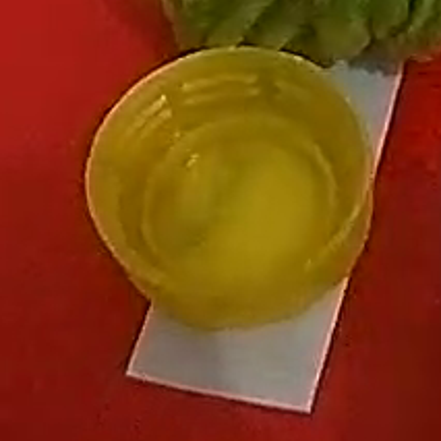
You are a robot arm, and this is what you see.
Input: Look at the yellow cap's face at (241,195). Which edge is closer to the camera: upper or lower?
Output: lower
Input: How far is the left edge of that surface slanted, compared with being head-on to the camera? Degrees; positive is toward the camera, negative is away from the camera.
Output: -7
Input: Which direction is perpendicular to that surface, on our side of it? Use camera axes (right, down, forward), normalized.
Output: (-0.14, -0.15, -0.98)
